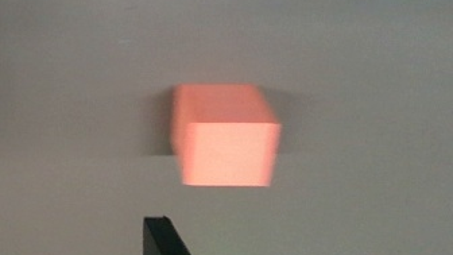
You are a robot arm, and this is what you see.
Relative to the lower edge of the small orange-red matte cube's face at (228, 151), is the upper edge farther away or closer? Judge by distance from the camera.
closer
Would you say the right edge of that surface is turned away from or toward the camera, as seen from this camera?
away
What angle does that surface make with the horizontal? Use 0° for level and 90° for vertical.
7°
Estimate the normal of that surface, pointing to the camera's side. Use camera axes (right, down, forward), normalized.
x=0.17, y=0.47, z=-0.86
